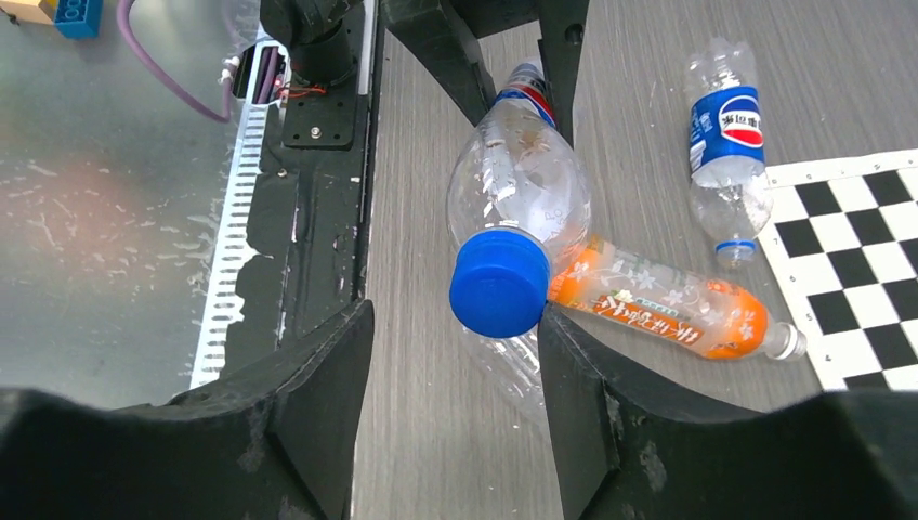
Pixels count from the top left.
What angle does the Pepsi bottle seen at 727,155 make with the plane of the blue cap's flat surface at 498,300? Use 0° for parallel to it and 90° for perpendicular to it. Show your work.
Ends: upper 719,37; lower 734,267
Axis, lower to upper (right, down, forward): x=0.10, y=-0.96, z=0.27
Other normal: x=-0.14, y=0.46, z=-0.88
Result: 44°
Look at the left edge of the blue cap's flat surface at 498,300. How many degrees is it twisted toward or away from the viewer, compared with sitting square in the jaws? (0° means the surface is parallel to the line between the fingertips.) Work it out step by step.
Normal (right, down, forward): x=-0.14, y=0.46, z=-0.88
Line between the fingertips: x=1.00, y=0.01, z=0.00
Result: away from the viewer by 8°
